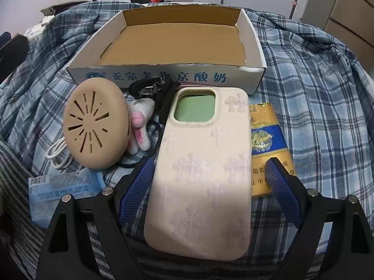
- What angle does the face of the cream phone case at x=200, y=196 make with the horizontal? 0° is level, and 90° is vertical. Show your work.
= Normal (right, down, forward): x=-0.18, y=-0.51, z=-0.84
Up: x=-0.05, y=-0.40, z=-0.92
Result: 11°.
